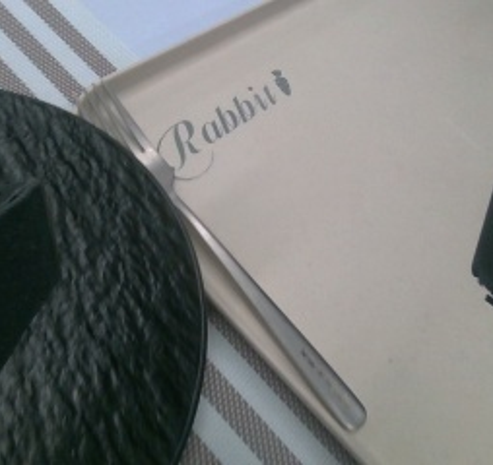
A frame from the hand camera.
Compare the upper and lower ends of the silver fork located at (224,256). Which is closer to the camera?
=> lower
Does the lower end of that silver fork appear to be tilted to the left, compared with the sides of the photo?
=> no
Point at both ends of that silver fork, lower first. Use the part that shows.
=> (358,426) and (94,88)
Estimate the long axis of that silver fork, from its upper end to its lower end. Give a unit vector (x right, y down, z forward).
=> (0.61, 0.76, -0.22)
